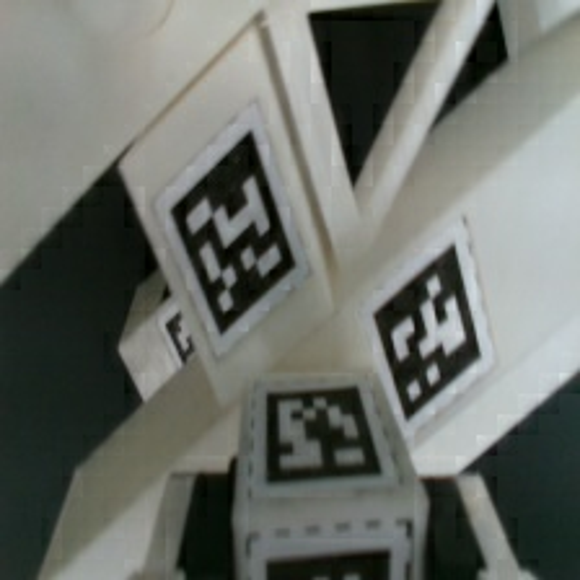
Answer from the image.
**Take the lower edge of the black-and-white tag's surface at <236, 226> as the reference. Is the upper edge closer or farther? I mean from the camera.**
closer

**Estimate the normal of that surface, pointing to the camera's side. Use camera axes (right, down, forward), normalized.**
[0.05, 0.42, -0.91]

